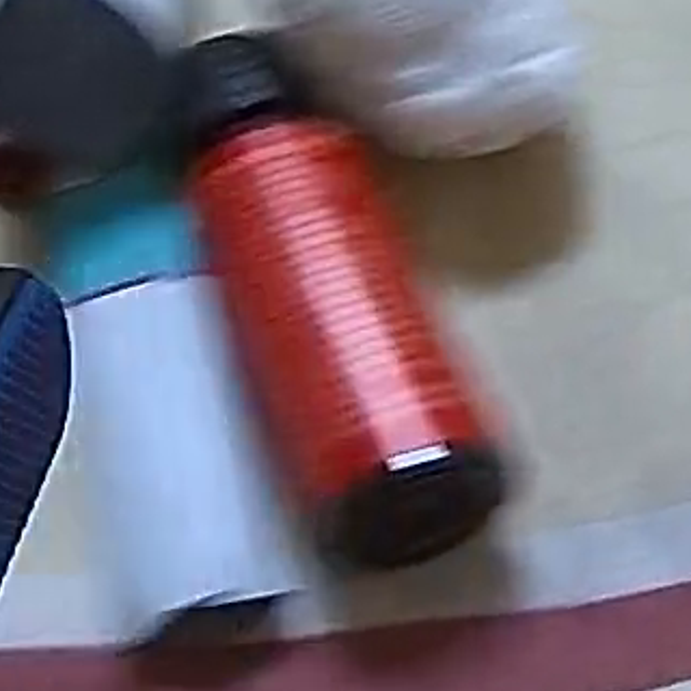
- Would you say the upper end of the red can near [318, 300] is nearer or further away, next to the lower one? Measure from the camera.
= Further away.
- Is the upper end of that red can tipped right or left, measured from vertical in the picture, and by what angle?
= Left by 23°.
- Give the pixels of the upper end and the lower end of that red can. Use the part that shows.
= [212, 39] and [432, 557]
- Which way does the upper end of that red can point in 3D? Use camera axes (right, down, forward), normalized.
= [-0.34, -0.81, 0.47]
